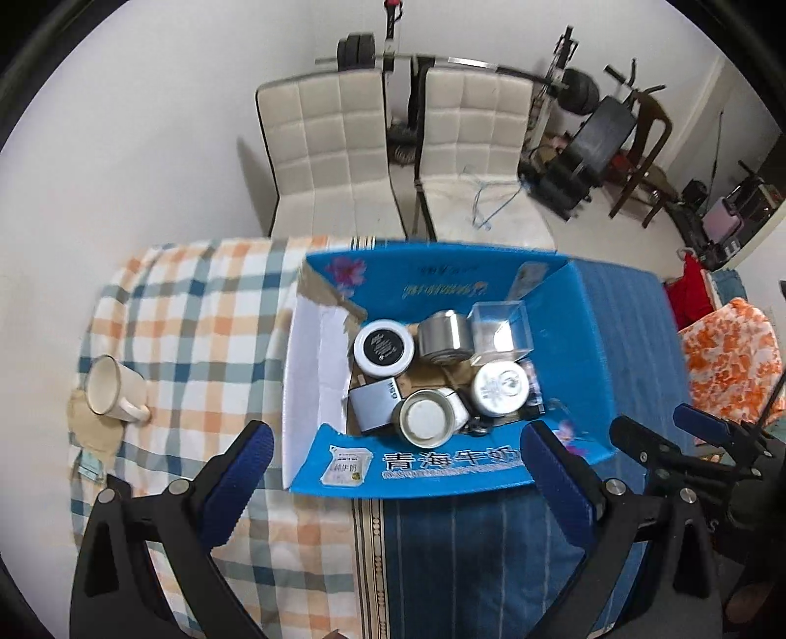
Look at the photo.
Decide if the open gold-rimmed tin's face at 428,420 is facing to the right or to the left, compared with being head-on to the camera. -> Right
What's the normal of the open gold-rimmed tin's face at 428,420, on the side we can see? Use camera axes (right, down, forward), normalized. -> x=0.17, y=-0.41, z=-0.90
